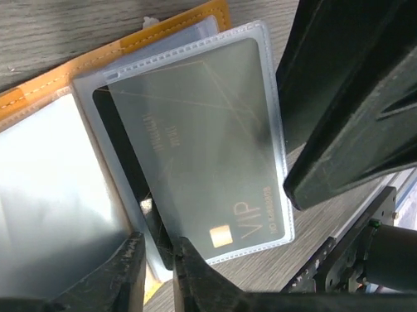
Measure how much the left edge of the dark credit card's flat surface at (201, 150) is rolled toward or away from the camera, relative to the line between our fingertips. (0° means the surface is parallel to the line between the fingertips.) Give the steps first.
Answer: Normal (right, down, forward): [0.13, 0.41, -0.90]
Line between the fingertips: [0.99, 0.01, 0.12]
Result: 1 degree toward the camera
